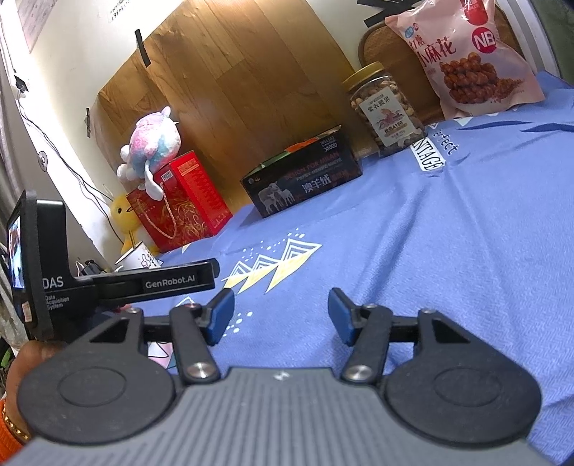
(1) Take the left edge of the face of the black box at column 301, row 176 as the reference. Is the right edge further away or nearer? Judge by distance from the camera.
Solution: Nearer
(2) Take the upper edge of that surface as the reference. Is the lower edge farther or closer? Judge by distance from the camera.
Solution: Farther
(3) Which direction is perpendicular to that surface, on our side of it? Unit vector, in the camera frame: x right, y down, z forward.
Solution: [-0.24, 0.48, -0.85]
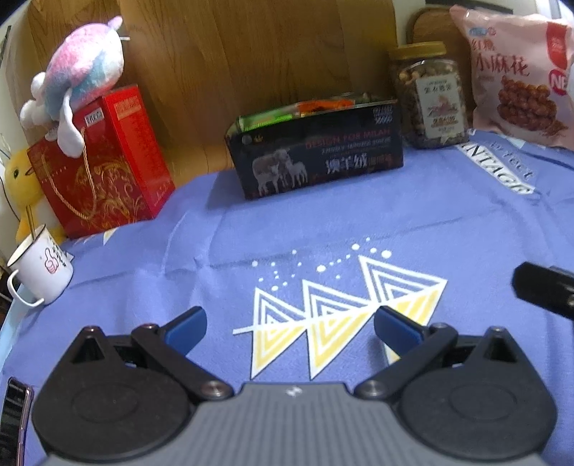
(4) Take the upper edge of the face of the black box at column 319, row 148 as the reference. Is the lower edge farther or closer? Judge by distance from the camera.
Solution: Farther
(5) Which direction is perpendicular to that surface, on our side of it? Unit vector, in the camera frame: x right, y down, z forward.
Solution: [0.07, 0.56, -0.83]
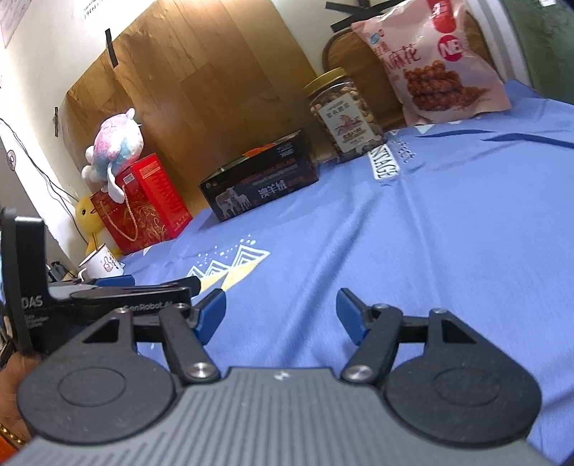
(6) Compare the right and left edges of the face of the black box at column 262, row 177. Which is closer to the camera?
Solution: Right
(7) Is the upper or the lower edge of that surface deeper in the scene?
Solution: Lower
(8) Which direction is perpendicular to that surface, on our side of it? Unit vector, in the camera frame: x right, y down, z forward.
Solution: [-0.13, 0.47, -0.87]
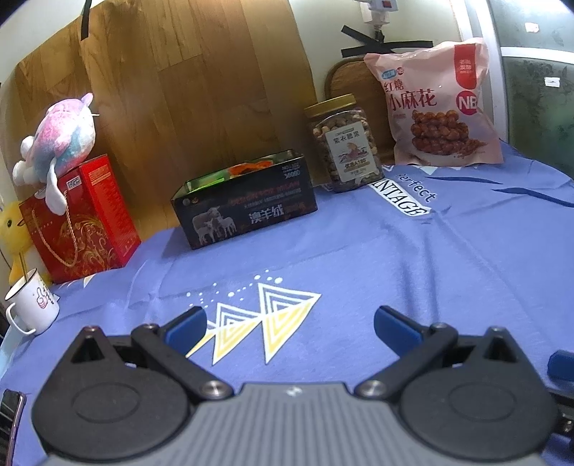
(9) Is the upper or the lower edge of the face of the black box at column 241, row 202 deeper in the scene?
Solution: Lower
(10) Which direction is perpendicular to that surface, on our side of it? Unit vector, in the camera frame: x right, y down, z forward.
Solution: [0.16, 0.38, -0.91]
